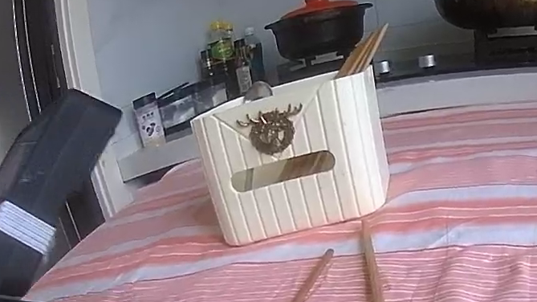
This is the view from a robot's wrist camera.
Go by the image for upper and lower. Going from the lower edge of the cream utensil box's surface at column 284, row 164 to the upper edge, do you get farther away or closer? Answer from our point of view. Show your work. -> Normal (right, down, forward): x=-0.26, y=0.25, z=-0.93
Result: closer
